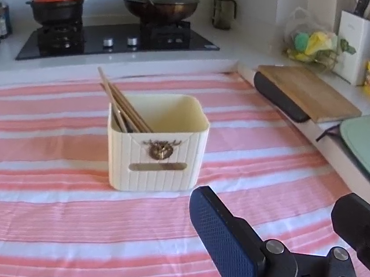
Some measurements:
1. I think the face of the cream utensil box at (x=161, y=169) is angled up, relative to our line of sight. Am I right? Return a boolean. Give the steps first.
Normal (right, down, forward): (0.18, 0.59, -0.79)
Result: false
